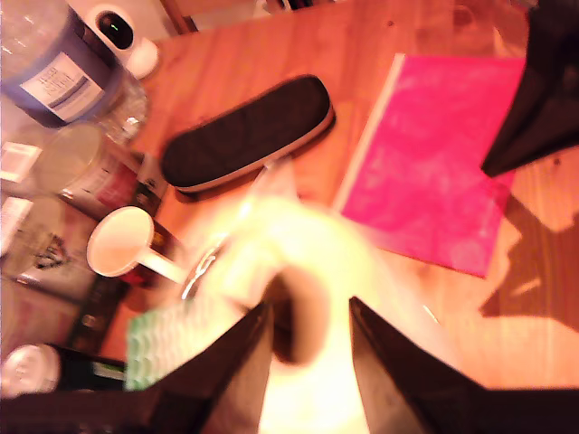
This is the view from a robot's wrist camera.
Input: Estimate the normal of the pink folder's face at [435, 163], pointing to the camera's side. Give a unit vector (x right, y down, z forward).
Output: [-0.37, -0.45, -0.81]
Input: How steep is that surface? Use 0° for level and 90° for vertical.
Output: 0 degrees.
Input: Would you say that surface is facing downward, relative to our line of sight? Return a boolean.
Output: False
